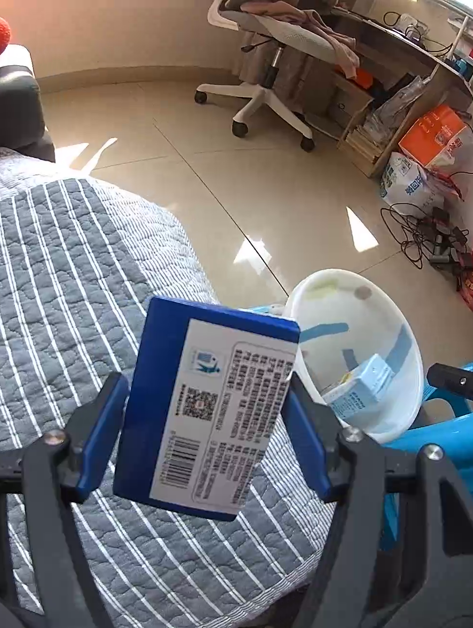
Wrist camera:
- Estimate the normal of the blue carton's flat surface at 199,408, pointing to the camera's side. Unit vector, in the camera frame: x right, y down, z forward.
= (0.02, 0.01, -1.00)
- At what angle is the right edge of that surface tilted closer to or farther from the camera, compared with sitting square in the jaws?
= closer by 6°
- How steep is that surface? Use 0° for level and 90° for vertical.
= 32°
